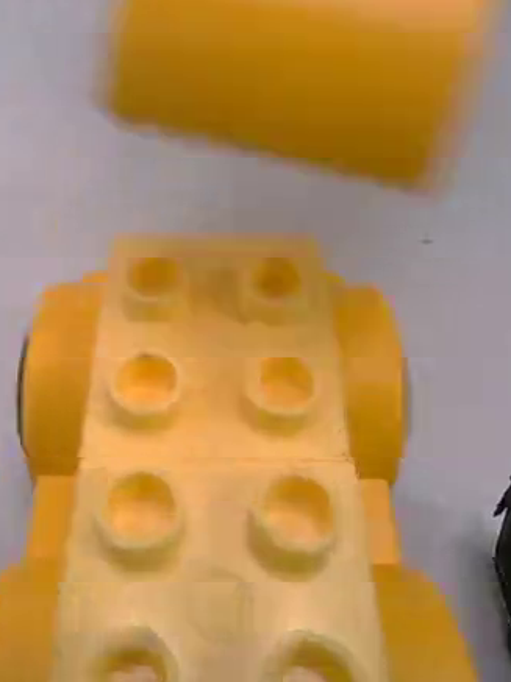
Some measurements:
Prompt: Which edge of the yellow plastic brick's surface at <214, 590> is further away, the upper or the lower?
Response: The upper edge.

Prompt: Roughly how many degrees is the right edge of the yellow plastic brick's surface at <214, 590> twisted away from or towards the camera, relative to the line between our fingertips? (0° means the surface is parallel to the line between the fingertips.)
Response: 2° away from the camera.

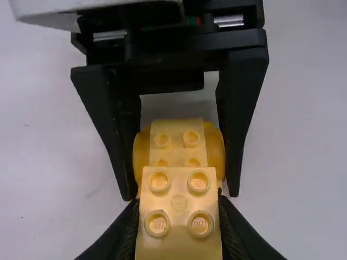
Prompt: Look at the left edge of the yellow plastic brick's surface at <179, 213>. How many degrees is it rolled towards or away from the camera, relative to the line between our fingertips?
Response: 1° away from the camera.

